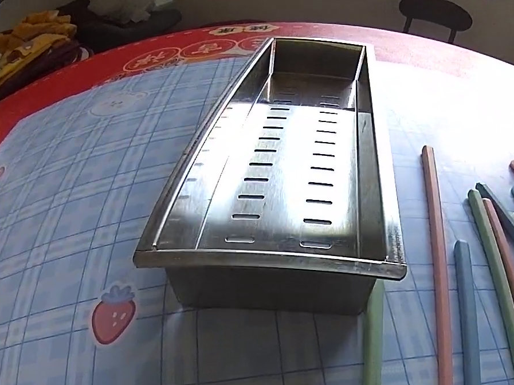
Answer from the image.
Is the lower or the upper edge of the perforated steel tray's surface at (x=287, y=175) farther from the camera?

Upper

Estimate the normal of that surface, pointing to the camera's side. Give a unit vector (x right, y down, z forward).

[-0.05, -0.76, -0.64]

